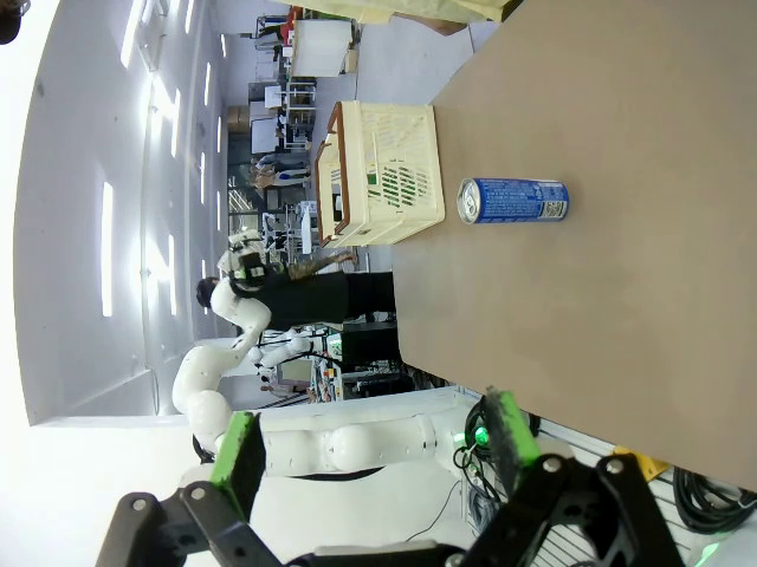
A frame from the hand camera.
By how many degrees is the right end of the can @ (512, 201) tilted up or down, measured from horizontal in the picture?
down by 1 deg
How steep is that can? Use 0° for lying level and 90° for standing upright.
83 deg
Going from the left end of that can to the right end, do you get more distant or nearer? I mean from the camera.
more distant
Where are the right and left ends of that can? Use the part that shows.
(568, 203) and (457, 200)
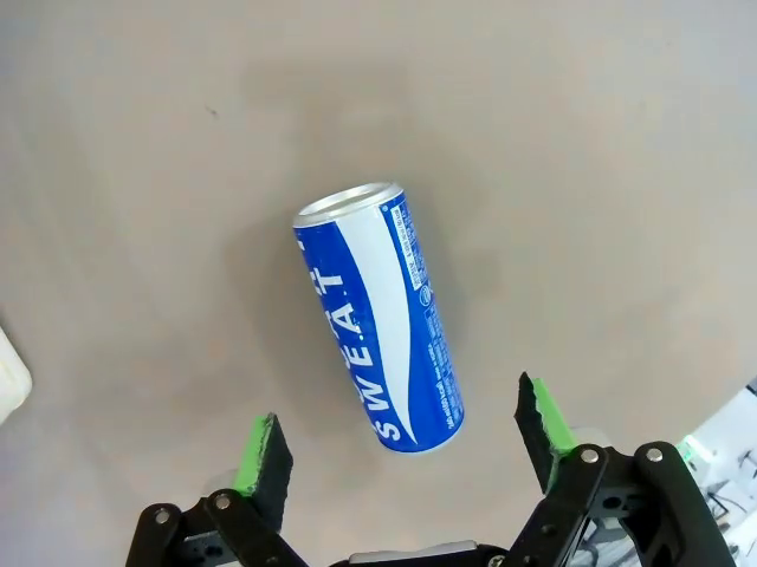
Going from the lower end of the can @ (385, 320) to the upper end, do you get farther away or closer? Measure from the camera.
closer
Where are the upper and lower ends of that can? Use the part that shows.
(345, 190) and (425, 451)
